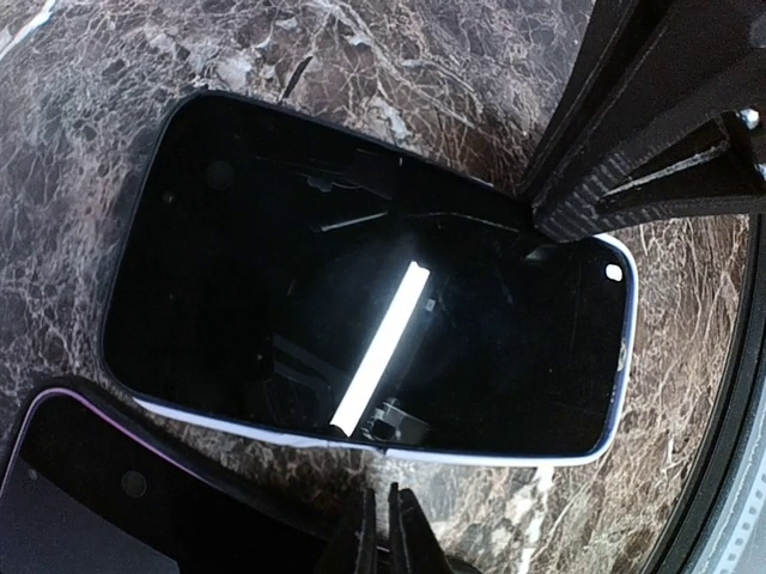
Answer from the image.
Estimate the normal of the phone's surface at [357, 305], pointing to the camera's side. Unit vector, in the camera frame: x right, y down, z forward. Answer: [0.23, -0.08, -0.97]
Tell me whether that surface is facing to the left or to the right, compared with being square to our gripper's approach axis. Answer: right
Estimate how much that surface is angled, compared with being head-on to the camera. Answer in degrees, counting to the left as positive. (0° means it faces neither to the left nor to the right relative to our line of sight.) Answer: -10
